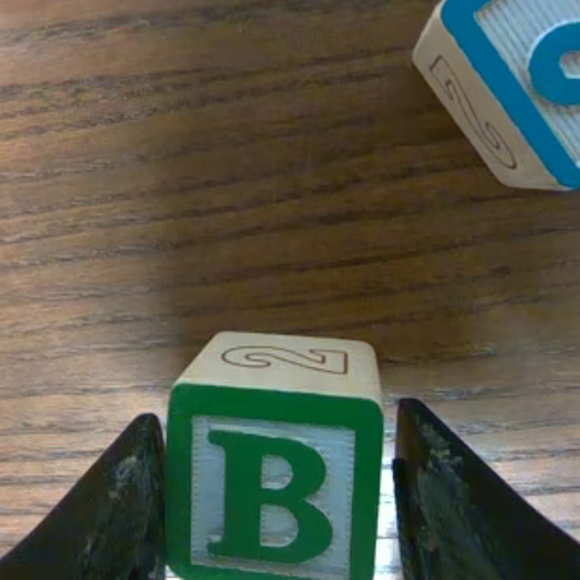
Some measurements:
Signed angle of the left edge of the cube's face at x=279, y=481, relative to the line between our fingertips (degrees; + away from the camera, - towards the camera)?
7
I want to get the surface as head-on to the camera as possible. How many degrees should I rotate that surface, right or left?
Turn it 7° right.
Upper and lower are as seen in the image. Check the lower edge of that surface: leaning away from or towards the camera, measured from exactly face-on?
Away from the camera.
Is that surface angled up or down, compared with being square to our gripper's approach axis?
Up.
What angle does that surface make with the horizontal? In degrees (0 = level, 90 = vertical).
2°.
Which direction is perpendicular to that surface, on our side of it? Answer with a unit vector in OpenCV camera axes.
[-0.09, 0.14, -0.99]
